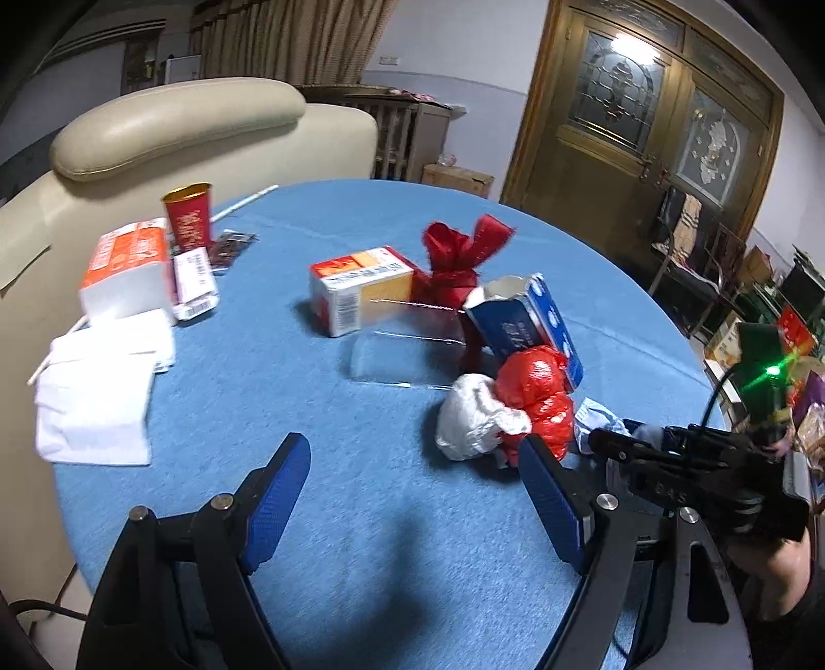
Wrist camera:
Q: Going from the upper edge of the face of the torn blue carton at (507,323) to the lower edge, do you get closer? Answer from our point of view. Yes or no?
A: no
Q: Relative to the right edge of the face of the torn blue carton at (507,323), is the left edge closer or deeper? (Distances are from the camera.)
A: deeper
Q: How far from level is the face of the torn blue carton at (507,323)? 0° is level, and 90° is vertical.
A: 88 deg
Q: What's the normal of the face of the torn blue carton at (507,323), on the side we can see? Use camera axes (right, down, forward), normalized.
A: (-0.62, 0.47, -0.63)
